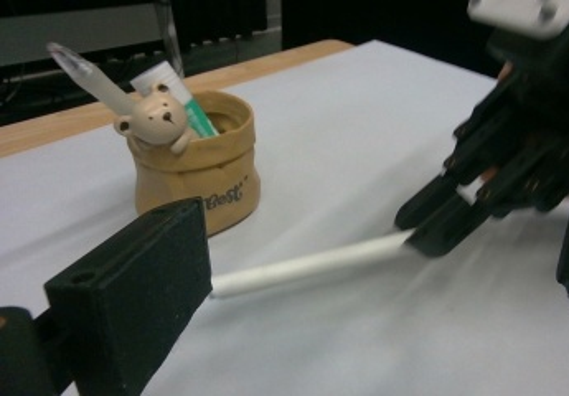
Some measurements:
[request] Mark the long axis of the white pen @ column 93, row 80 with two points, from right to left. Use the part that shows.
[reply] column 131, row 112 and column 48, row 43
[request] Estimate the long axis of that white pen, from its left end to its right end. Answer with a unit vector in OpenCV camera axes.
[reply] x=0.25, y=0.32, z=0.91
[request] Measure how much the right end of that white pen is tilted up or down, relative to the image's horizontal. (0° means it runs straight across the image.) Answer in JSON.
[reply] {"direction": "down", "degrees": 40}
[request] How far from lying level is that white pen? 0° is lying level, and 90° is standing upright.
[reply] 57 degrees
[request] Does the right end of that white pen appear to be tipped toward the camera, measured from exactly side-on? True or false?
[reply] False
